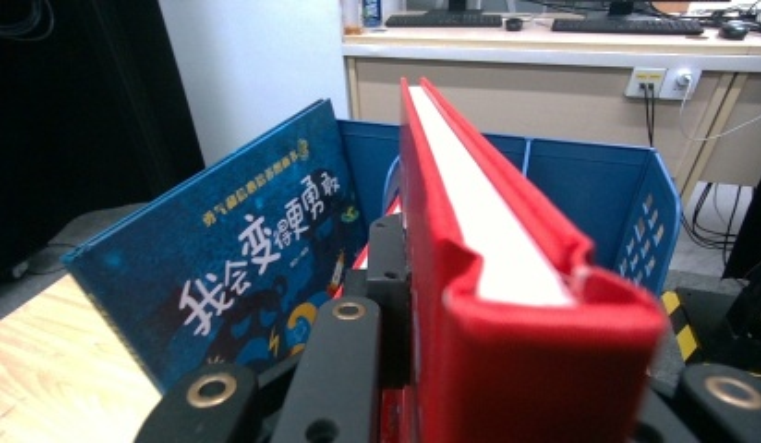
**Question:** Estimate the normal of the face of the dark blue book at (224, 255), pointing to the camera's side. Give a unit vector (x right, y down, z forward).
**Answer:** [0.90, 0.06, -0.43]

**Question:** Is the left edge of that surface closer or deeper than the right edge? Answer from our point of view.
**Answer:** Closer

